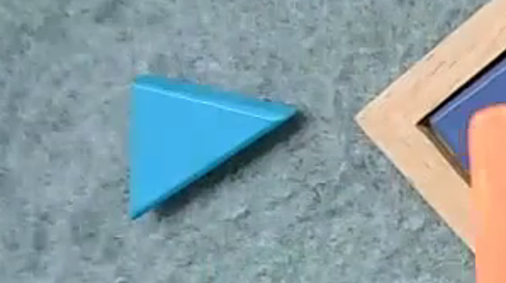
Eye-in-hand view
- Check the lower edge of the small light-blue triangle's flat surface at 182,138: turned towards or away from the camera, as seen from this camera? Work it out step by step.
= Normal (right, down, forward): (-0.33, 0.26, -0.91)
Result: Away
